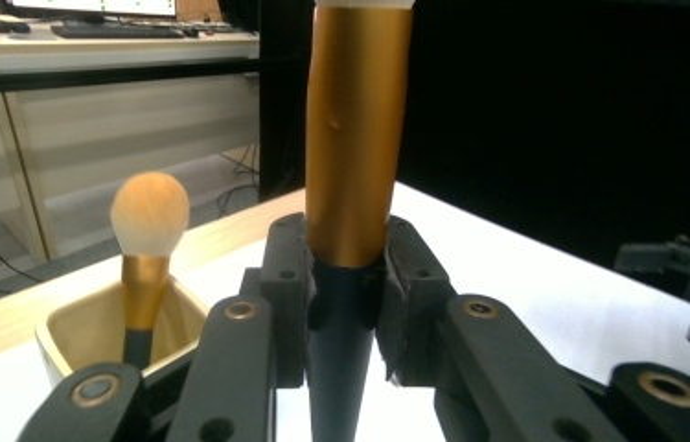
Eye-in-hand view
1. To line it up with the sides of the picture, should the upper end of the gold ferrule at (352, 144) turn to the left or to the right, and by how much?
Turn it 4° left.
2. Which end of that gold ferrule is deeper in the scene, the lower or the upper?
Lower.
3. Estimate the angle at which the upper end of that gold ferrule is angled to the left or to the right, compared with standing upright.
8° left.
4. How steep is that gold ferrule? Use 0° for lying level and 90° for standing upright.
77°.
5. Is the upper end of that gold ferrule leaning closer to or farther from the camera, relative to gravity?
Farther.
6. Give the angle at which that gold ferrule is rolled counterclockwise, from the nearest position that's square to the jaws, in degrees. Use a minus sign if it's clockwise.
-1
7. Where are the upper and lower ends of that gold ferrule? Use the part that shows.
(362, 8) and (343, 265)
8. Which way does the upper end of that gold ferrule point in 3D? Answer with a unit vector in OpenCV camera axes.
x=0.07, y=-0.93, z=-0.37
